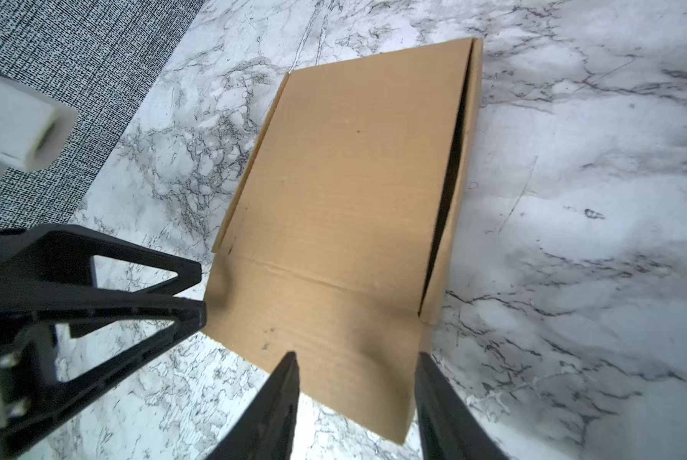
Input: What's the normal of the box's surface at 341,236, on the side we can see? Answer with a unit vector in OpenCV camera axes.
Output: [-0.45, -0.31, -0.84]
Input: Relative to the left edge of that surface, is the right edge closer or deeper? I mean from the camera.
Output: closer
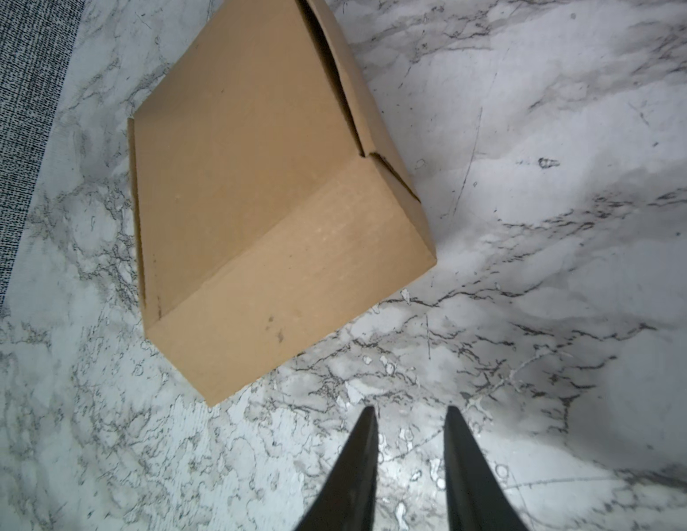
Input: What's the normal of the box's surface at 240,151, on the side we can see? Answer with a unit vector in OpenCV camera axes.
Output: [-0.62, -0.15, -0.77]
